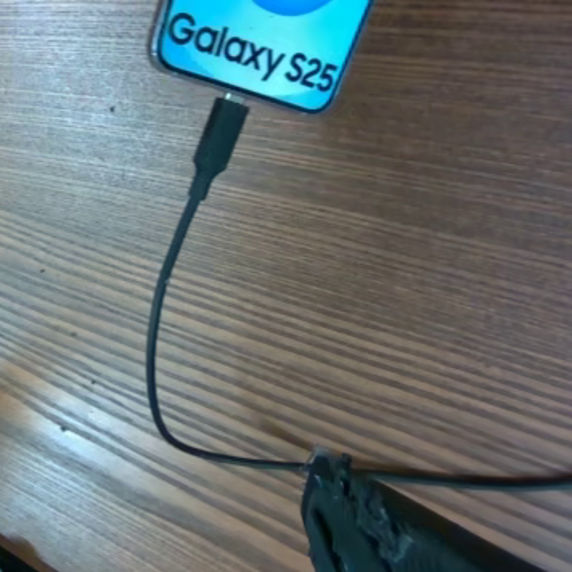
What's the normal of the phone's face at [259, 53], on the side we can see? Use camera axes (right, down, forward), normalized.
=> x=0.34, y=0.41, z=-0.85
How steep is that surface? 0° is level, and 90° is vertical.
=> 35°.
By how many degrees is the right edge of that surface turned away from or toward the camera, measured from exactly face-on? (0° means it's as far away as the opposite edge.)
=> Away from the camera by 18°.
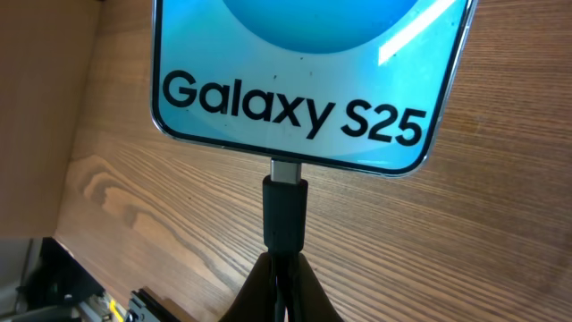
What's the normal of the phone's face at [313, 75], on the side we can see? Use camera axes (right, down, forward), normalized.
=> x=-0.10, y=0.21, z=-0.97
